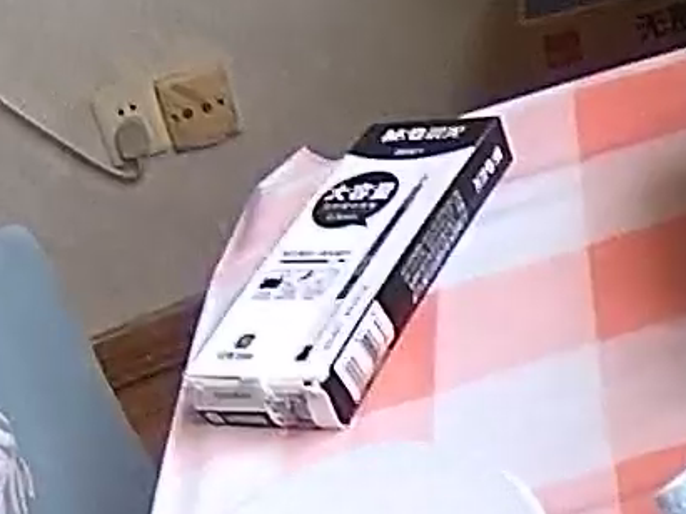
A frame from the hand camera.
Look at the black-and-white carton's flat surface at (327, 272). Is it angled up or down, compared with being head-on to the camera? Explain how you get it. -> Normal (right, down, forward): (-0.35, -0.80, -0.49)
Result: Up.
